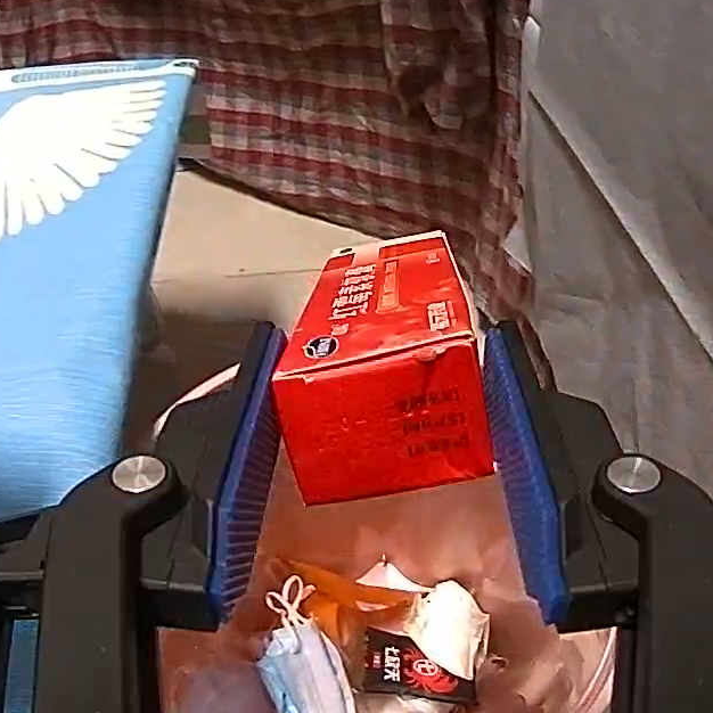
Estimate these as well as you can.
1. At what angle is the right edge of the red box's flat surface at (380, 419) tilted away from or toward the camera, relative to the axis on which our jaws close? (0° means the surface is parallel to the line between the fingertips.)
toward the camera by 2 degrees
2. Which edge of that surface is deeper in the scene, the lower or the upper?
the lower edge
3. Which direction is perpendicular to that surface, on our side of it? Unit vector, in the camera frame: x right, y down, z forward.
[-0.07, 0.31, -0.95]
